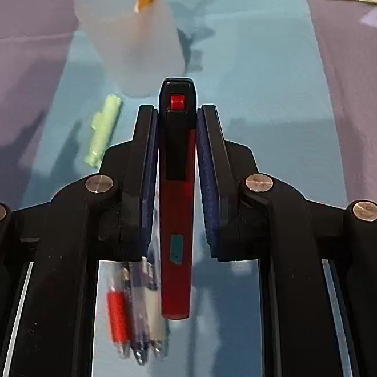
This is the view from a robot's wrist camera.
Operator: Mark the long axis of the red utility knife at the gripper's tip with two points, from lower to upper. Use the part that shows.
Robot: 177,319 and 178,78
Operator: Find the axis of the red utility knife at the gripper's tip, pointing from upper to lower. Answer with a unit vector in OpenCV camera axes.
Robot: [-0.01, 0.89, 0.45]
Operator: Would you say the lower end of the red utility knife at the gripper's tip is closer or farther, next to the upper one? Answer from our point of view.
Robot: farther
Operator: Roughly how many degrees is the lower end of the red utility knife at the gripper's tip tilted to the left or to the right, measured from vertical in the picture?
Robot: 0°
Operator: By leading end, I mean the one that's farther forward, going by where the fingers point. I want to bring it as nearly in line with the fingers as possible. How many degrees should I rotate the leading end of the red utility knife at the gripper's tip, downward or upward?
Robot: turn it down by 75°
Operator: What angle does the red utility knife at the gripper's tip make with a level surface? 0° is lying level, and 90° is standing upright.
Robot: 45°
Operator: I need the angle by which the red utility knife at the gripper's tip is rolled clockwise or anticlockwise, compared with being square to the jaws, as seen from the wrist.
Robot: 0°
